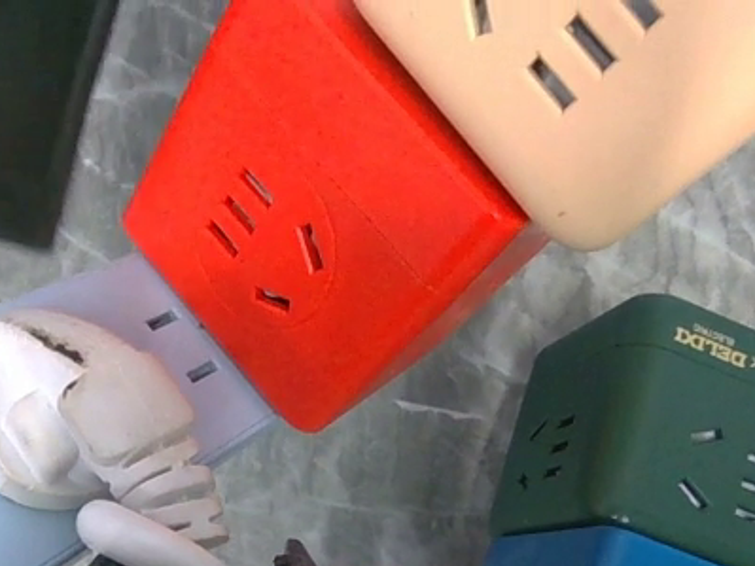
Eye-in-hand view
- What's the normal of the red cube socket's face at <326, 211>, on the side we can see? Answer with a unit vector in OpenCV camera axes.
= x=-0.54, y=0.26, z=-0.80
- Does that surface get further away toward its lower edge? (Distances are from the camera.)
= Yes.
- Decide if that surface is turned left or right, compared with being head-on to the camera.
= Left.
